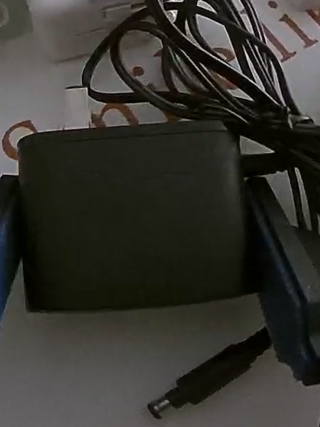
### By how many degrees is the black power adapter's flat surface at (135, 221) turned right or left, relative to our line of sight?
3° left.

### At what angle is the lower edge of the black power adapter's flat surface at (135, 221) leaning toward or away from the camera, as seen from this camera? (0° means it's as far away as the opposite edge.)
7° toward the camera.

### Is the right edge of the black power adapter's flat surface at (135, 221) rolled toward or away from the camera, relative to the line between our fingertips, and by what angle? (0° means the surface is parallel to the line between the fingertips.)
4° toward the camera.

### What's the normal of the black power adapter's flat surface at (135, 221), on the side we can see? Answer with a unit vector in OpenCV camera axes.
(0.00, -0.14, -0.99)

